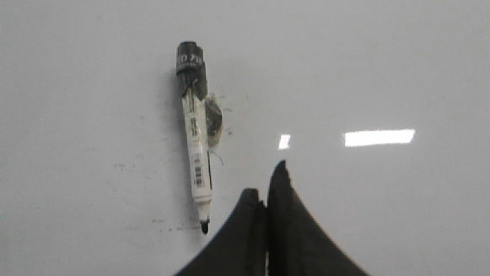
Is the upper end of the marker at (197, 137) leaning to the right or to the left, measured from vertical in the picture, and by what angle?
4° left
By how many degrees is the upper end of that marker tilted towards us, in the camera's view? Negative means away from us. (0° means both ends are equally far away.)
-3
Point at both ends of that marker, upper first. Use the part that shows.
(190, 41) and (204, 233)
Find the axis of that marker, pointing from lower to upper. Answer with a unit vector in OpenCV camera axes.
x=-0.08, y=-1.00, z=0.04
